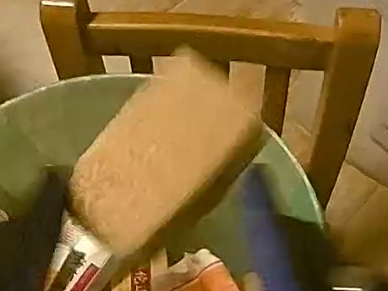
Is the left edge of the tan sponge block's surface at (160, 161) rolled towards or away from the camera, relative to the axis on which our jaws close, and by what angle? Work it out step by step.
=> Normal (right, down, forward): x=-0.04, y=-0.32, z=-0.95
Line between the fingertips: x=1.00, y=-0.01, z=0.08
Result: 7° away
